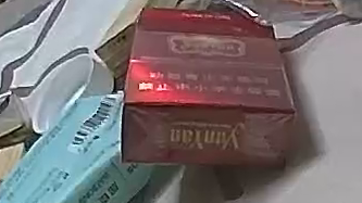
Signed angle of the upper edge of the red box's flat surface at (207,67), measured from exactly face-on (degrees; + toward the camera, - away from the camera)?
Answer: -62
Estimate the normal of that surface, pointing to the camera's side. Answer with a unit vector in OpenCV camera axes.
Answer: x=0.06, y=-0.86, z=-0.51
